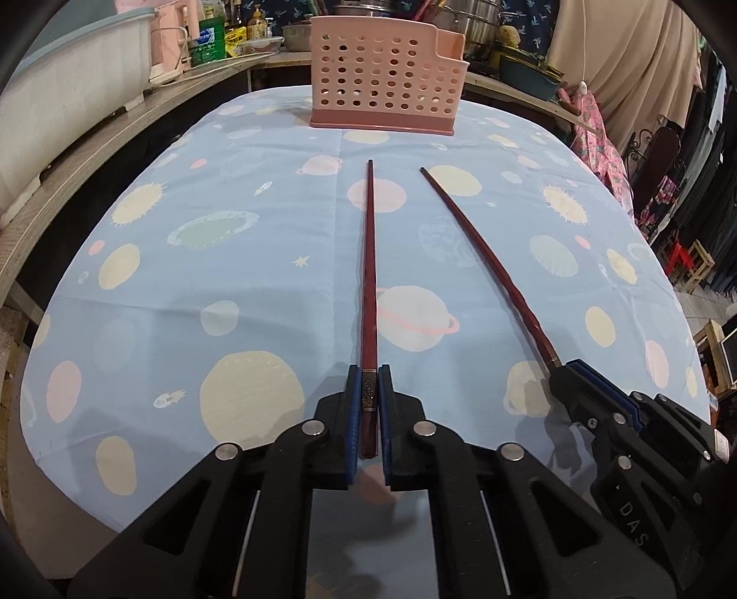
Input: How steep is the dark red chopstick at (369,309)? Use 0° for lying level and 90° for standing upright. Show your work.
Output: Ends: upper (370,160); lower (368,458)
Axis, lower to upper (right, down, forward): x=0.01, y=-0.81, z=0.59
Up: x=0.07, y=-0.56, z=-0.82
Result: 2 degrees.
